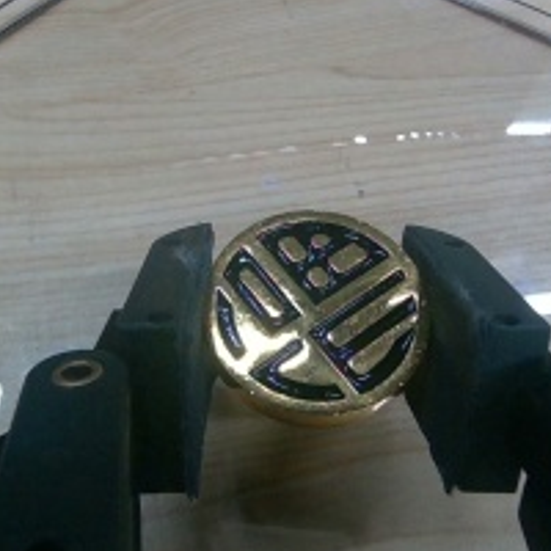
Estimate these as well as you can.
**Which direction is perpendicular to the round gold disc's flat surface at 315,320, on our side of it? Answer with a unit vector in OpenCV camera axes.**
x=0.02, y=-0.46, z=-0.89

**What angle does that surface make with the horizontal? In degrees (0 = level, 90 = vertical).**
2°

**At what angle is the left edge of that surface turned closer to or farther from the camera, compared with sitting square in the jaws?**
Farther by 1°

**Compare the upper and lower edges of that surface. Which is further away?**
Upper

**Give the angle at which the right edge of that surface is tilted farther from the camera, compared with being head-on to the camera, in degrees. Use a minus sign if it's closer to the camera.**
5

